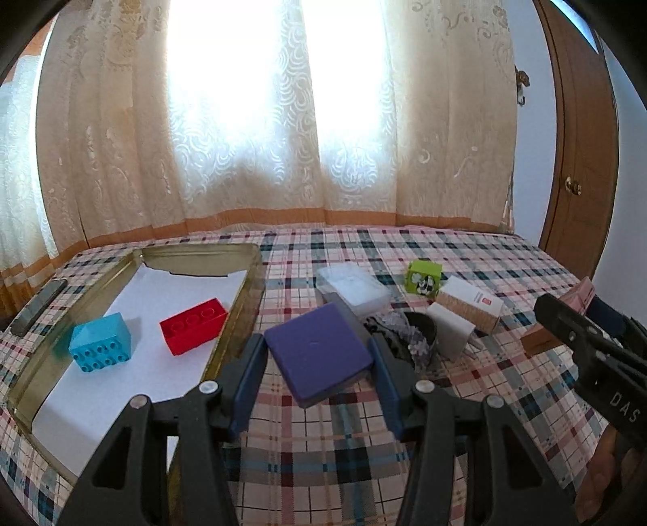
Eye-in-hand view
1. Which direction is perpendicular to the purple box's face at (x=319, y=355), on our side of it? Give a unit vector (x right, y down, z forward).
[0.00, -0.71, -0.70]
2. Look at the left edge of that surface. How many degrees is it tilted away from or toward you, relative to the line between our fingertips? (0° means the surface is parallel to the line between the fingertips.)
Away by 2 degrees.
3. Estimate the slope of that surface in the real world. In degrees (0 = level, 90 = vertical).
15 degrees.
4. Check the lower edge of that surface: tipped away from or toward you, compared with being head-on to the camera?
Toward.
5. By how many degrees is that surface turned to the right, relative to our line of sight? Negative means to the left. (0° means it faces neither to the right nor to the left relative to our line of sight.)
-1
